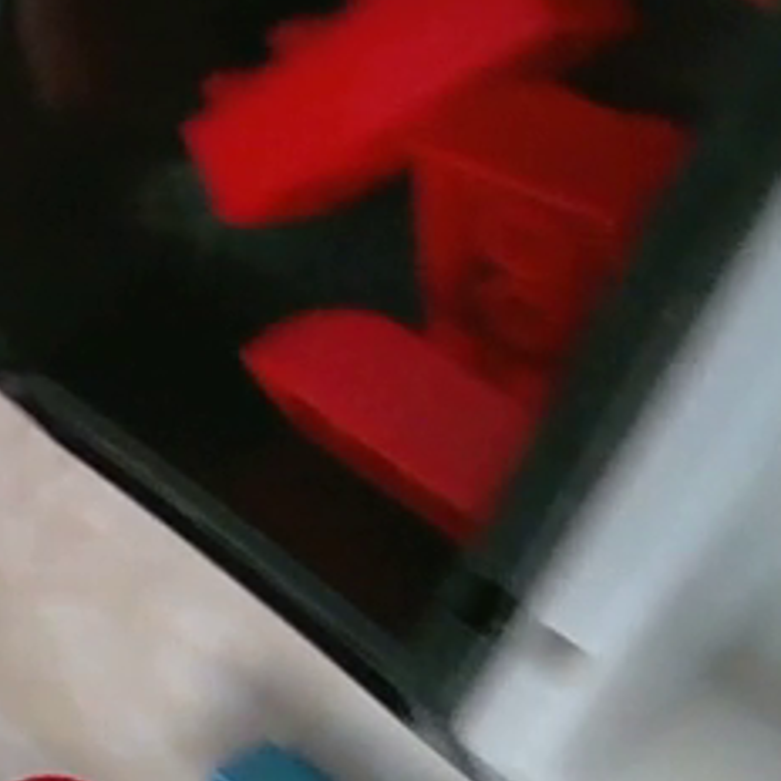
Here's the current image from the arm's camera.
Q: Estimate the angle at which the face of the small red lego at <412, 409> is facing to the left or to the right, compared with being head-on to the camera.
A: 17° left
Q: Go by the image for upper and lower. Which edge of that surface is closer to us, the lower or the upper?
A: lower
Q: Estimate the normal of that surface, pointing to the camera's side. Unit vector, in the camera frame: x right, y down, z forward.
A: x=-0.31, y=-0.21, z=-0.93
